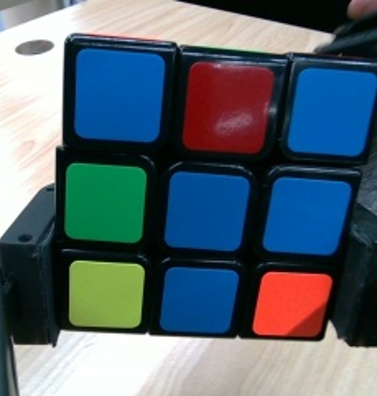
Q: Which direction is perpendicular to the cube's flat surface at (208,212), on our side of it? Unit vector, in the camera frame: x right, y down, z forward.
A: [0.08, 0.29, -0.95]
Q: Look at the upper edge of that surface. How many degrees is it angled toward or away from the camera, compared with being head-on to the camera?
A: Toward by 19 degrees.
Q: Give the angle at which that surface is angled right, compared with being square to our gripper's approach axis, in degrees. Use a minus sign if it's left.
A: -1
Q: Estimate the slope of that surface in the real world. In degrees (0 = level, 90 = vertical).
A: 62 degrees.
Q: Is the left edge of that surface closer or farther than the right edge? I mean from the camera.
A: Closer.
